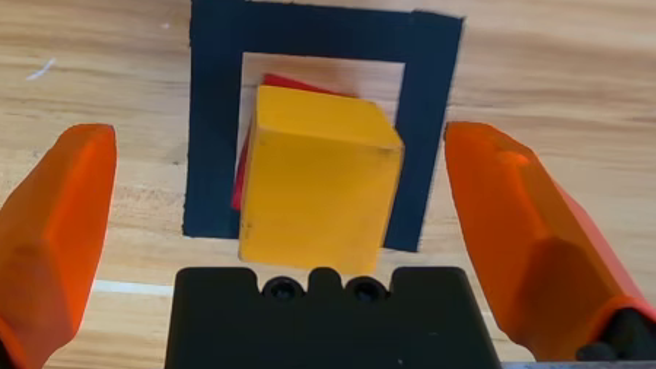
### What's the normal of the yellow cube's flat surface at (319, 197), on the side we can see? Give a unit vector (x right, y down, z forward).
x=0.07, y=0.43, z=-0.90

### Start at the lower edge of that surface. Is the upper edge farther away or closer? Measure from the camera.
closer

